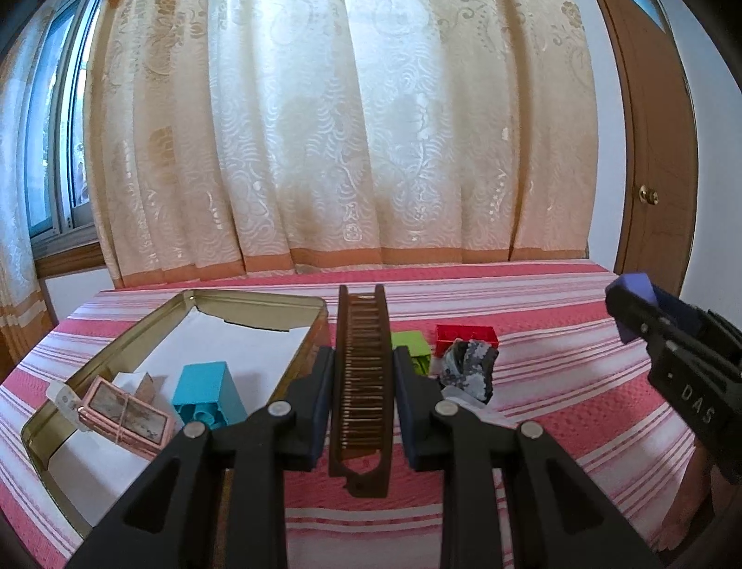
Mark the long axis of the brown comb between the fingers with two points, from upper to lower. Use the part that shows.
(366, 284) and (360, 498)
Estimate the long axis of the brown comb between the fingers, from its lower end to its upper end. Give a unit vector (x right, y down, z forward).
(0.00, -0.73, 0.69)
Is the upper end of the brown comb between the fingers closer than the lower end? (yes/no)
No.
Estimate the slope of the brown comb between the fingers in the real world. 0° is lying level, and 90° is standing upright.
22°.
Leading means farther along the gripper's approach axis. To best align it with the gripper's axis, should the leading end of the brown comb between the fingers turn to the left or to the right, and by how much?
Turn it to the left by 2°.
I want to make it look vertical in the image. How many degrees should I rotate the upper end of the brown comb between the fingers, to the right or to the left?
Turn it to the left by 1°.
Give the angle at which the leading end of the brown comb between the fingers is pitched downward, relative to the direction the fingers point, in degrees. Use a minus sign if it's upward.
-31
